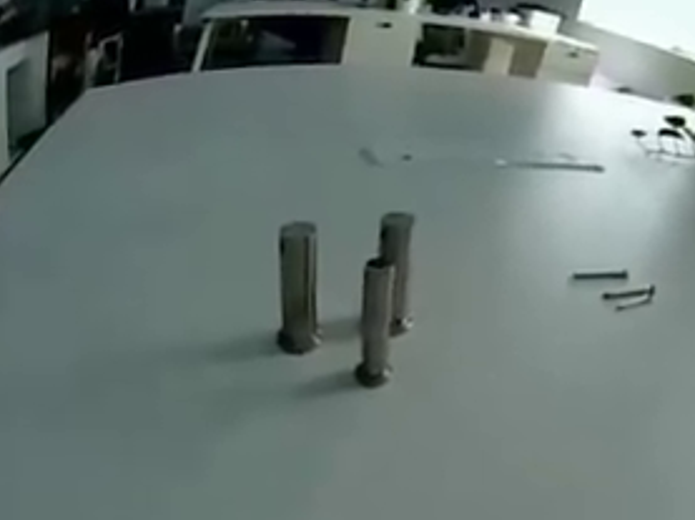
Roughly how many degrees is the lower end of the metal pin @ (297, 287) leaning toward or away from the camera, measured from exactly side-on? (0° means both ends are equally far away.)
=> 31 degrees away
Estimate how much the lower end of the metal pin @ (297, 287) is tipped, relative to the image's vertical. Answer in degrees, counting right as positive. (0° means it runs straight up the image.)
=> 1
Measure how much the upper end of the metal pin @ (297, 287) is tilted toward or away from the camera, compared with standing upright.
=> 1 degree away
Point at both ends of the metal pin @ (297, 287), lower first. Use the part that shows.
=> (300, 353) and (298, 222)
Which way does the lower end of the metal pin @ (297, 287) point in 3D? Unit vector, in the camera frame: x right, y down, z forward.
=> (-0.04, 0.88, 0.47)
